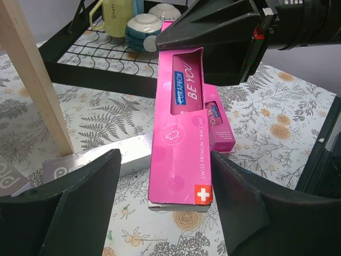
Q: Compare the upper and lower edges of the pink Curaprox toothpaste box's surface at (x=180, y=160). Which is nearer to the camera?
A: lower
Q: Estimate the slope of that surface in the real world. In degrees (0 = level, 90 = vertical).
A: 16°
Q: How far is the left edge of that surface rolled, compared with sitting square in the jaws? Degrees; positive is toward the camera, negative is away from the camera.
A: -5
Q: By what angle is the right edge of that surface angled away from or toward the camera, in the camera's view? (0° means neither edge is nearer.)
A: 1° toward
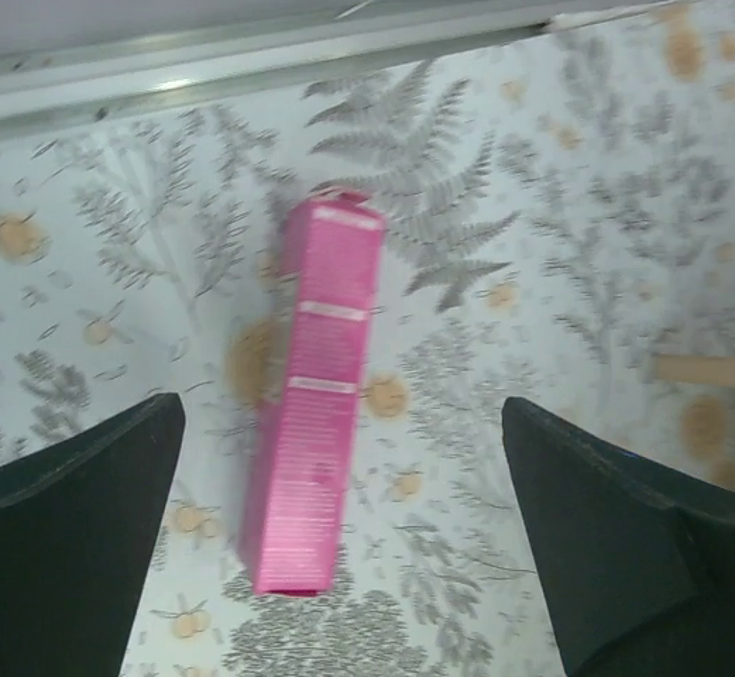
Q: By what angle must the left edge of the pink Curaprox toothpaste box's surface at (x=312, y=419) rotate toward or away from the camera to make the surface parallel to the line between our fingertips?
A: turn it 19° away from the camera
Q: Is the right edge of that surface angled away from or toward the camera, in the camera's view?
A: away
